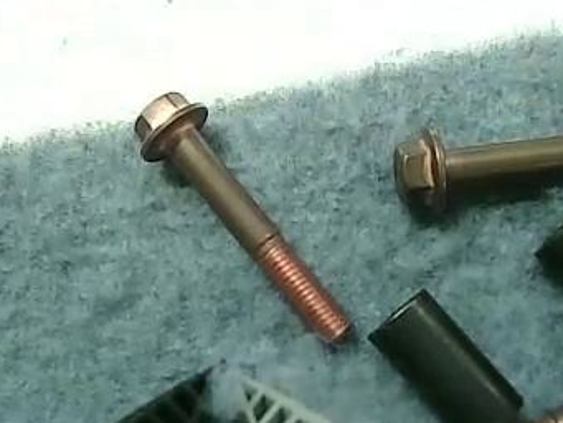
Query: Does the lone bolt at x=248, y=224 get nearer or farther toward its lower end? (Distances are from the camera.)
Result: Nearer
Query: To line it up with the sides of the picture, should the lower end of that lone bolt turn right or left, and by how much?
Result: Turn it 39 degrees left
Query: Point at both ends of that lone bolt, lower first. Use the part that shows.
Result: x=344, y=341 and x=149, y=104
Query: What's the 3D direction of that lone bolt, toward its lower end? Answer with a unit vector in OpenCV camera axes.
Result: (0.63, 0.76, -0.16)
